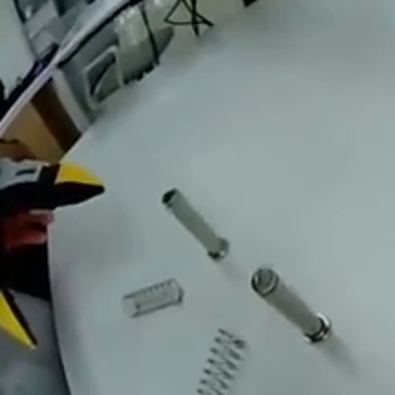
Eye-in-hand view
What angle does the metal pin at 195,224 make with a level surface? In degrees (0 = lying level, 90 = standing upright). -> 88 deg
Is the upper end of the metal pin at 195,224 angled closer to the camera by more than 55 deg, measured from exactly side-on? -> no
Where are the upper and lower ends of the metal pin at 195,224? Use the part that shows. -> 167,190 and 224,256
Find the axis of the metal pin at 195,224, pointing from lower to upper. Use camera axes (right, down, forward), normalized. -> [-0.54, -0.61, -0.58]
